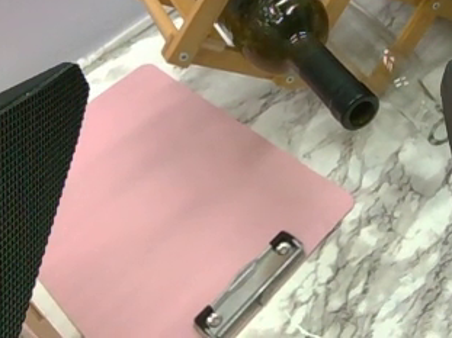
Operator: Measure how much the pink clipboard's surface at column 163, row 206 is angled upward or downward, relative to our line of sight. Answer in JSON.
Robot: {"direction": "up", "degrees": 37}
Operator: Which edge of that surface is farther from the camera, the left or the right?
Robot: the left edge
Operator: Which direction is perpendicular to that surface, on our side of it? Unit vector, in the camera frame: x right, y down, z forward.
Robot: (-0.25, -0.61, -0.75)
